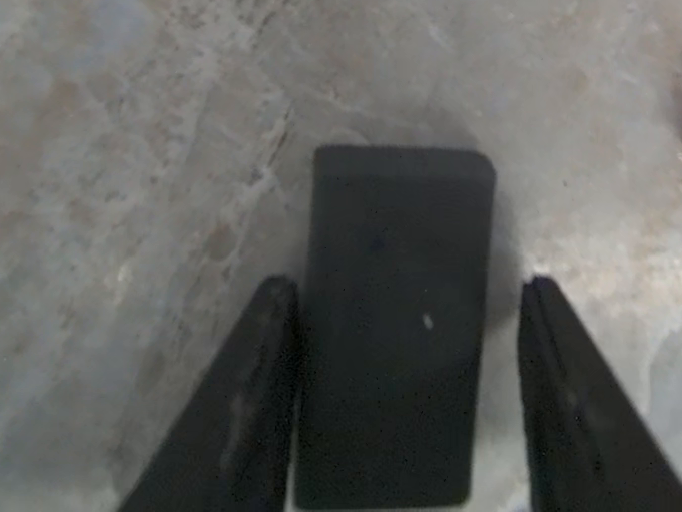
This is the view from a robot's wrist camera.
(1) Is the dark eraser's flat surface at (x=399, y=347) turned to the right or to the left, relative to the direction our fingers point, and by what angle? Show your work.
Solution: Normal (right, down, forward): [-0.01, 0.42, -0.91]
Fingers: [0.08, -0.78, 0.62]
Result: 6 degrees right
